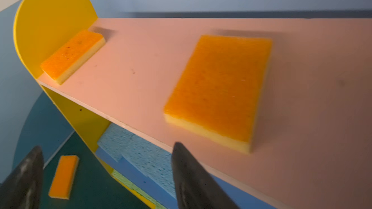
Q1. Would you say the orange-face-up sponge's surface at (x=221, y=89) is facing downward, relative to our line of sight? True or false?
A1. false

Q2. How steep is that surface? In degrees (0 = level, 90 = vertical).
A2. 1°

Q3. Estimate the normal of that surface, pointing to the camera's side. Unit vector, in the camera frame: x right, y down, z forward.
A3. x=-0.12, y=-0.57, z=-0.81

